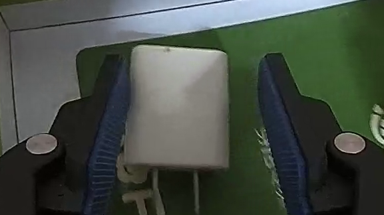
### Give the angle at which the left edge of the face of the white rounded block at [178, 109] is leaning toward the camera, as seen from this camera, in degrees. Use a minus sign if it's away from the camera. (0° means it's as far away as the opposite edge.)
8

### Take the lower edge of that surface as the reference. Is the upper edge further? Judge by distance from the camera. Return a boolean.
True

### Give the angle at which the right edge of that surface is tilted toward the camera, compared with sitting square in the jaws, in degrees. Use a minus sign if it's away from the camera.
-8

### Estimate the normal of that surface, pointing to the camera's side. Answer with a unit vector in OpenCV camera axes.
x=0.16, y=-0.23, z=-0.96

